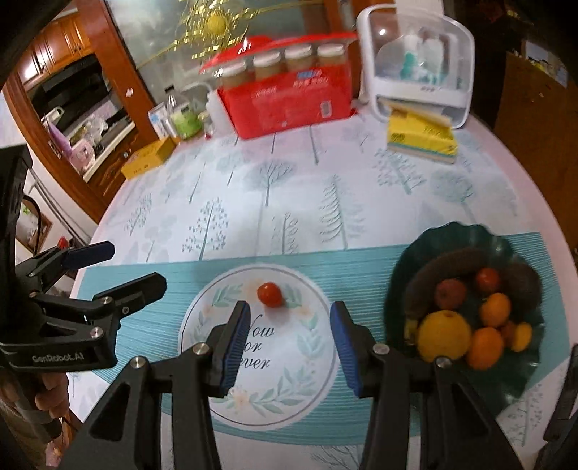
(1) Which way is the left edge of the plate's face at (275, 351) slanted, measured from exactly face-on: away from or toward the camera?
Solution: away from the camera
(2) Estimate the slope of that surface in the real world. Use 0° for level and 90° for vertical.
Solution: 0 degrees
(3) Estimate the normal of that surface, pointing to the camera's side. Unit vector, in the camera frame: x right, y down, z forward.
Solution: [-0.21, -0.58, -0.79]
